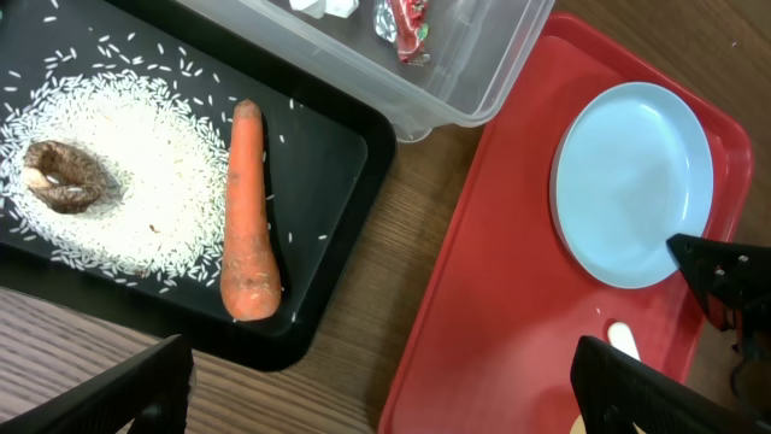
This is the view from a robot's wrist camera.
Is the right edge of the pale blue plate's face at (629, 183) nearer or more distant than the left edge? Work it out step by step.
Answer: Normal (right, down, forward): x=0.28, y=0.05, z=-0.96
Result: more distant
